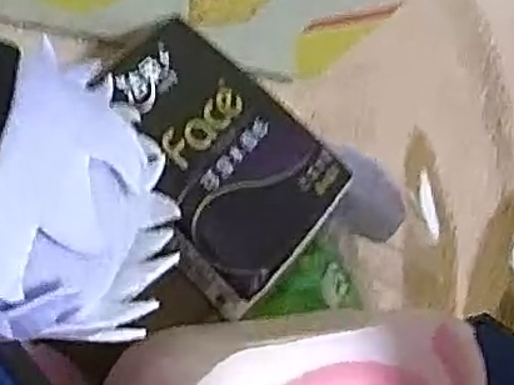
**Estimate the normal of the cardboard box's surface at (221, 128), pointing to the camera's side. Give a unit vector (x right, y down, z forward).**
(0.36, -0.48, -0.80)

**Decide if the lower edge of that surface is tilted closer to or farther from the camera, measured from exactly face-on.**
Closer.

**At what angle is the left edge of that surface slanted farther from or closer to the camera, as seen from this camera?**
Closer by 22°.

